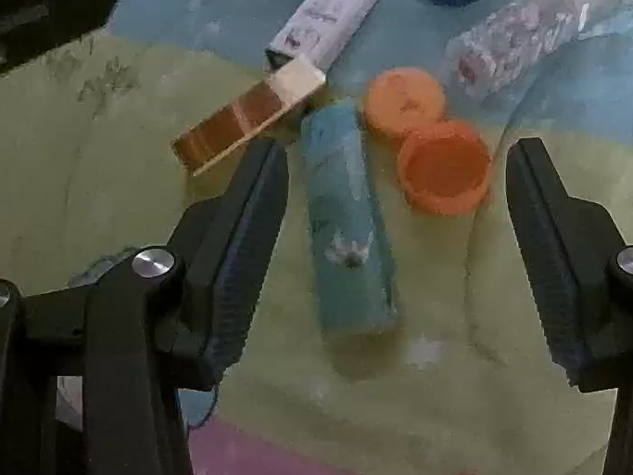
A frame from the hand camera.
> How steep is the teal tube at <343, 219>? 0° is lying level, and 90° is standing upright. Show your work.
Ends: lower <362, 337>; upper <328, 100>
Axis, upper to lower (right, down, forward): (0.09, 0.92, -0.39)
Up: (-0.19, -0.38, -0.90)
Result: 1 degree
